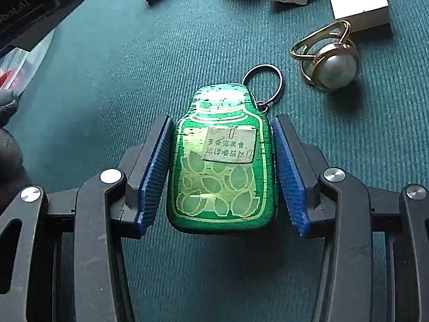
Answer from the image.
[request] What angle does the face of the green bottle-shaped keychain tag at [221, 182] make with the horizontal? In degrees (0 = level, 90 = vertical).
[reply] 24°
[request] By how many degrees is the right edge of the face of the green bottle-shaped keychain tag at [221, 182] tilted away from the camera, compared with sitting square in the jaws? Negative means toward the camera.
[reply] -4
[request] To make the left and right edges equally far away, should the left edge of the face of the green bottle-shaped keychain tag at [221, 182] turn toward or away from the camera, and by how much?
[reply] turn it 4° toward the camera
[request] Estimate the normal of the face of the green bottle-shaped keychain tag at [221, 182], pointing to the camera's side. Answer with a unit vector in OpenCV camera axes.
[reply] x=-0.10, y=-0.18, z=-0.98
